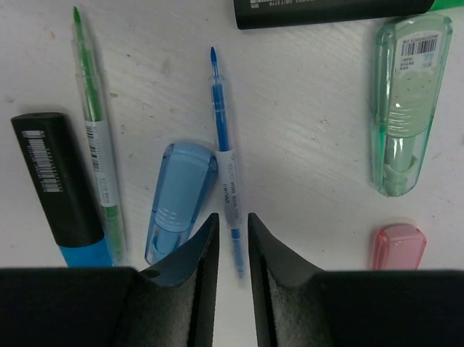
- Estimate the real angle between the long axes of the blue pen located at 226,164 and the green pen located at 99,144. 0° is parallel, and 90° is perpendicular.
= 9 deg
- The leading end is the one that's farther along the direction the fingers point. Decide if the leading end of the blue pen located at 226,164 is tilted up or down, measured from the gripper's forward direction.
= up
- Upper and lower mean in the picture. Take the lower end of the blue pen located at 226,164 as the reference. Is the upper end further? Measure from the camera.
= no
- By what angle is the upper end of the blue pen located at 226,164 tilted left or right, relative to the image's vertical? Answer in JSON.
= {"direction": "left", "degrees": 7}
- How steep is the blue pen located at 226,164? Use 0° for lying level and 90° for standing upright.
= 1 deg
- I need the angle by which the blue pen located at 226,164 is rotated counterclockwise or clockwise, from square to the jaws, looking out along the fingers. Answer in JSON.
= {"direction": "counterclockwise", "degrees": 6}
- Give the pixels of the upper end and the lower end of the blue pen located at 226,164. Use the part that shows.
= 211,47 and 241,277
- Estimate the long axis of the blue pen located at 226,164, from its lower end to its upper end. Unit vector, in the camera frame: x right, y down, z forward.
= [-0.11, -0.88, -0.46]
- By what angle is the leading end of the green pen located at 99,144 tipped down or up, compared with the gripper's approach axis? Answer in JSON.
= {"direction": "up", "degrees": 67}
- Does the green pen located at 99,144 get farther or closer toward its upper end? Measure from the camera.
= closer
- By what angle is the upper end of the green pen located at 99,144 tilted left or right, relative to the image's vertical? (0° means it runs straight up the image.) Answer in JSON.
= {"direction": "left", "degrees": 10}
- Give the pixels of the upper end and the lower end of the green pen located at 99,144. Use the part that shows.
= 77,7 and 120,263
